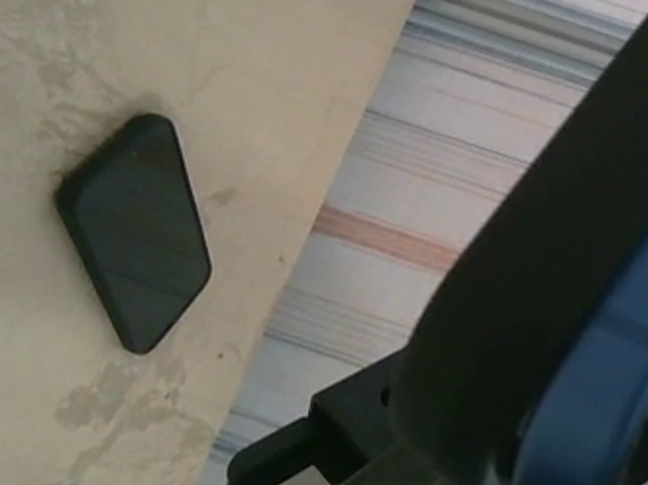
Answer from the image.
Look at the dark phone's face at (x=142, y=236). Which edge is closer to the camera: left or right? the left edge
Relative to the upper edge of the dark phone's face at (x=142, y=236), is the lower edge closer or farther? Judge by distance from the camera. farther
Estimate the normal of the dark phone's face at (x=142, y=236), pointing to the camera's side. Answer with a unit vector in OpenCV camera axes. [0.86, 0.35, -0.37]
